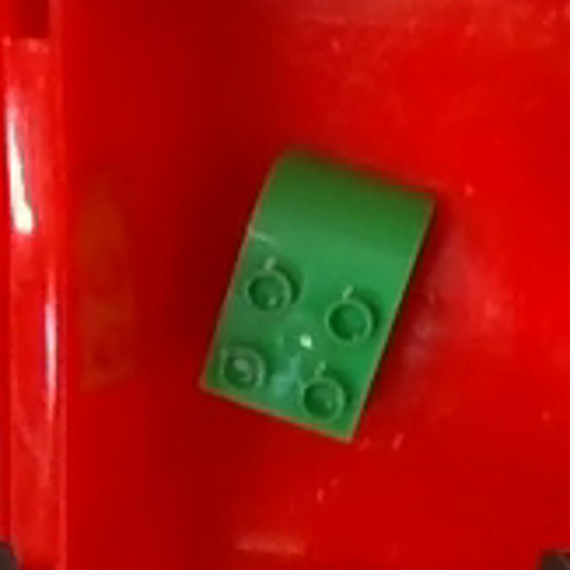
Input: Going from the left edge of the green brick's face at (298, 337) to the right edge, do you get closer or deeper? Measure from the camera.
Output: Closer.
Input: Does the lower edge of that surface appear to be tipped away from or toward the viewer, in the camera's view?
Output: Away.
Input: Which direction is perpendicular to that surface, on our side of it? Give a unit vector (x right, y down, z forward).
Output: [-0.19, 0.11, -0.97]
